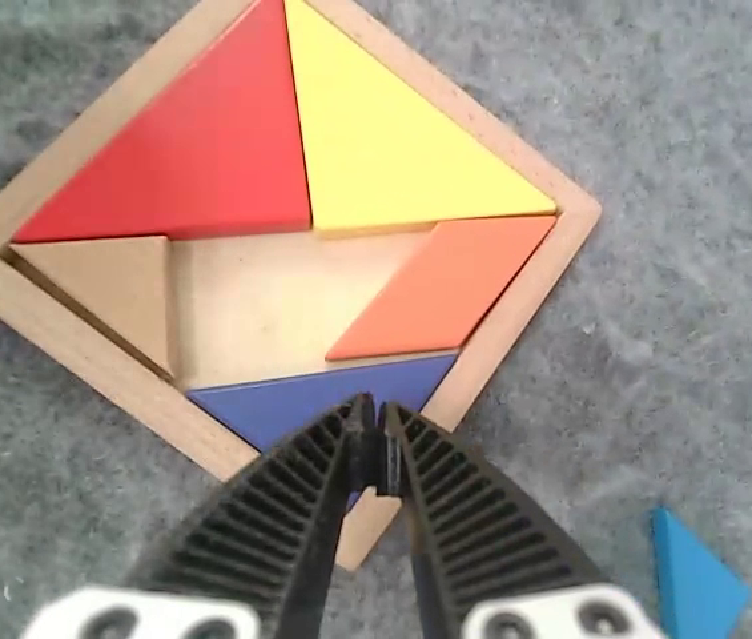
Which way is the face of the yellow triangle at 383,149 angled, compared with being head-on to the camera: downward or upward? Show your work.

Normal (right, down, forward): [0.15, -0.17, -0.97]
Result: Upward

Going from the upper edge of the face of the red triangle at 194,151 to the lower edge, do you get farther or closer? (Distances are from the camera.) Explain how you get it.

Normal (right, down, forward): [0.14, -0.17, -0.98]
Result: Closer

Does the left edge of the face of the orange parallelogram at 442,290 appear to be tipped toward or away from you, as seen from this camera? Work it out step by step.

Normal (right, down, forward): [0.12, -0.16, -0.98]
Result: Toward me

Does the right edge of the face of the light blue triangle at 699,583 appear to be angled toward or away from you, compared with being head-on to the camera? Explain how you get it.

Normal (right, down, forward): [0.11, -0.17, -0.98]
Result: Away from me

